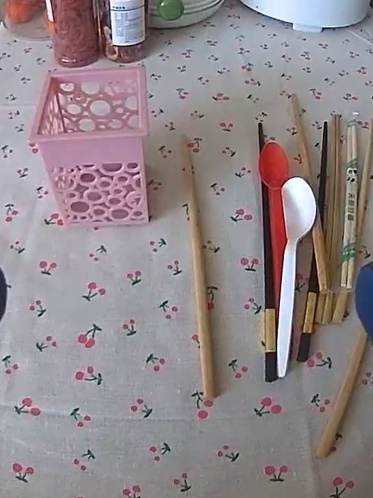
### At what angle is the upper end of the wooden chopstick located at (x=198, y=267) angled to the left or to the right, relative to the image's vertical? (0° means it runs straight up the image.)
Left by 5°.

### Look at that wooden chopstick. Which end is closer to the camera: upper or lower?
Lower.

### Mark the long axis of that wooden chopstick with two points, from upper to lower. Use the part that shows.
(x=186, y=134) and (x=209, y=398)

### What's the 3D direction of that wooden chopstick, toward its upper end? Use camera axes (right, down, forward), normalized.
x=-0.06, y=-0.84, z=0.54

